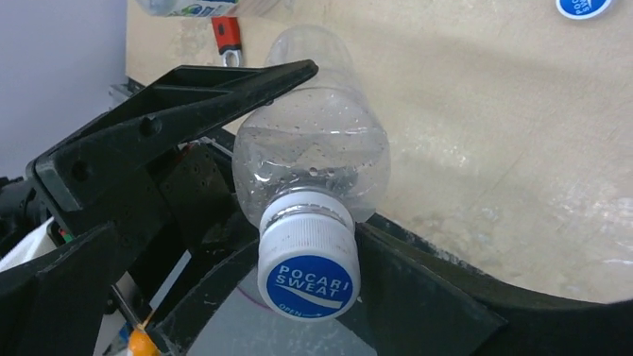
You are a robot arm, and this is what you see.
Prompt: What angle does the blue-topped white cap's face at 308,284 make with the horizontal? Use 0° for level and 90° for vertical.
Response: 38°

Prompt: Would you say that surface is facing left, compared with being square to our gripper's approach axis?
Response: Yep

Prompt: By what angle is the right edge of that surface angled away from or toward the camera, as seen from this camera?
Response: 0°

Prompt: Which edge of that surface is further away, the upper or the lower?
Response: Lower

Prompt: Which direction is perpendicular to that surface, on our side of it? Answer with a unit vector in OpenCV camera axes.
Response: x=0.04, y=0.46, z=-0.88

